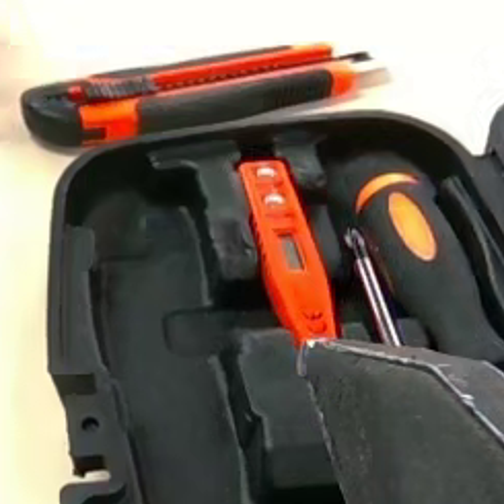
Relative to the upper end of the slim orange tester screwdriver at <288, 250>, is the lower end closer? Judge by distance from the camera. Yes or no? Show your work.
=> Ends: lower <317, 343>; upper <258, 157>
Axis, upper to lower (right, down, forward): [0.21, 0.73, -0.65]
Result: yes
